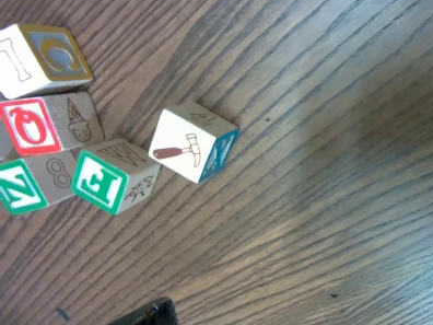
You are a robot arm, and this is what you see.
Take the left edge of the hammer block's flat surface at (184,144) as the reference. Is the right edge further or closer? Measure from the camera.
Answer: Closer.
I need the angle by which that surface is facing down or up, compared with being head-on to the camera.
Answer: Down by 15°.
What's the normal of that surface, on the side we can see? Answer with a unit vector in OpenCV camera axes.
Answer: [-0.42, 0.27, -0.86]
